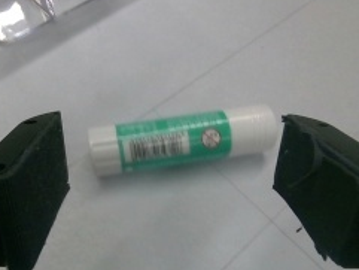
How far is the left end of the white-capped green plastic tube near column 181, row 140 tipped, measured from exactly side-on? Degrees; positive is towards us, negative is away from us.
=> 14
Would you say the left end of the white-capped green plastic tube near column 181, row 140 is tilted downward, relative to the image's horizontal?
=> yes
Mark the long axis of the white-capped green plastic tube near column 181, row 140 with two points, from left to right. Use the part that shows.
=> column 90, row 154 and column 277, row 125
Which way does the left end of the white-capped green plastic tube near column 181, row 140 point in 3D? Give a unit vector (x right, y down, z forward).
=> x=-0.96, y=0.14, z=-0.22
